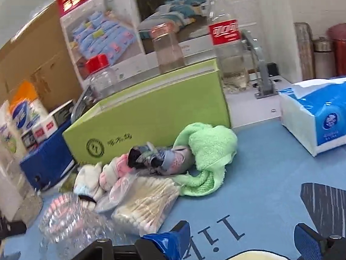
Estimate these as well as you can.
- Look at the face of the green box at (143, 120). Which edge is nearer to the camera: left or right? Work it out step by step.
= Normal (right, down, forward): (-0.14, 0.42, -0.90)
Result: the right edge
